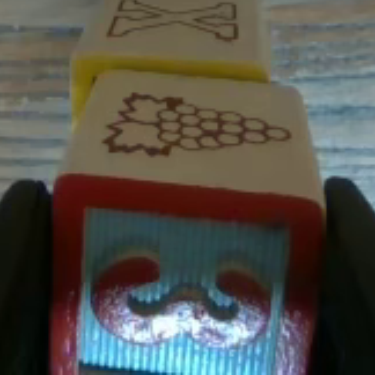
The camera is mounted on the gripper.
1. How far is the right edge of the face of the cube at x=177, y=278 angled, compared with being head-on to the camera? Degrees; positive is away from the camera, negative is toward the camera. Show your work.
Normal (right, down, forward): x=-0.05, y=0.32, z=-0.95
Result: -4
